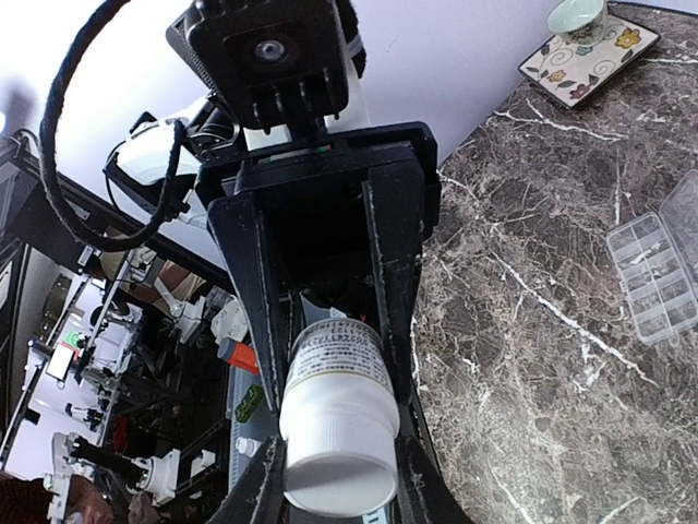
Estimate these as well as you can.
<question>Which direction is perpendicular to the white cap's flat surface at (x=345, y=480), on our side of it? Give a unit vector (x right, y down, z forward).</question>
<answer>(0.02, 0.26, -0.96)</answer>
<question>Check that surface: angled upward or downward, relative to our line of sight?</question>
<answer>down</answer>
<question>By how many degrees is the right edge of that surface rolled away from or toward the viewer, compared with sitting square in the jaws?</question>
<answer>0°</answer>
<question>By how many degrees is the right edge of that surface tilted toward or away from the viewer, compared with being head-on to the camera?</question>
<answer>away by 1°</answer>
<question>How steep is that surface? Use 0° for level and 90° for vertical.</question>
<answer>71°</answer>
